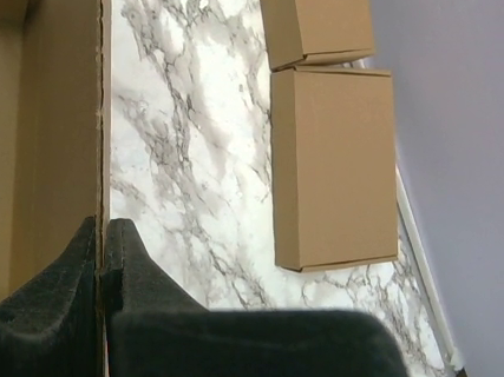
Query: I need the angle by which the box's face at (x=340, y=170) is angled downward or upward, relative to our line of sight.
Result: 0°
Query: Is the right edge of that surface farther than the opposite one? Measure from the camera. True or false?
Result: true
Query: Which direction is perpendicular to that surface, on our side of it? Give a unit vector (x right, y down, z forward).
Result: (0.56, 0.03, -0.83)
